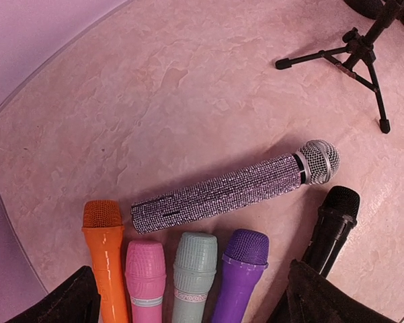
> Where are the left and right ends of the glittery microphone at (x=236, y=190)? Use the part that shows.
(x=132, y=221) and (x=337, y=152)
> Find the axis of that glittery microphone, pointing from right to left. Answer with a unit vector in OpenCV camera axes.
(-0.95, 0.31, 0.02)
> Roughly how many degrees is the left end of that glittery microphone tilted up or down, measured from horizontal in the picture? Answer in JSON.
{"direction": "down", "degrees": 19}
